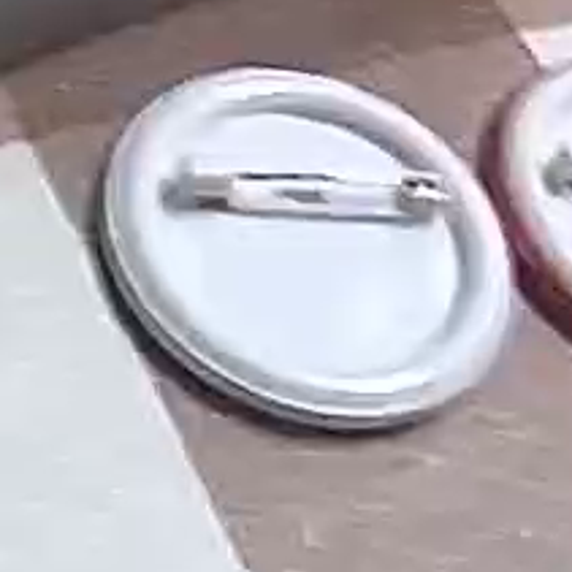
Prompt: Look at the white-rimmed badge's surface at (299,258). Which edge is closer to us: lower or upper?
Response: The lower edge.

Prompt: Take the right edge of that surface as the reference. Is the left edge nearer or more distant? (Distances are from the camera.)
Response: Nearer.

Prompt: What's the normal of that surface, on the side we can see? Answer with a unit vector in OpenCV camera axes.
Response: (0.31, -0.56, -0.77)

